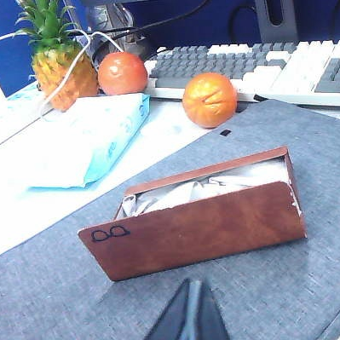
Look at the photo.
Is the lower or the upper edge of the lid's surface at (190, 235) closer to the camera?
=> The upper edge.
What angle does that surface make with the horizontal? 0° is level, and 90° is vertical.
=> 89 deg.
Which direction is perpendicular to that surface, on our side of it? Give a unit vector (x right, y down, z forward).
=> x=-0.14, y=0.60, z=-0.79
